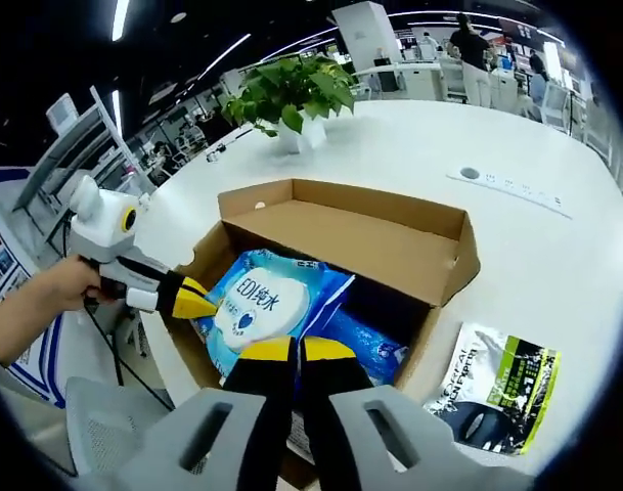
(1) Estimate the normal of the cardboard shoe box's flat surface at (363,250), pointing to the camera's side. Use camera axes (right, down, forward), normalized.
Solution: (0.00, -0.91, -0.42)
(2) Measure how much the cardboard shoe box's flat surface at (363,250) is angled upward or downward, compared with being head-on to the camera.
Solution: 65 degrees up
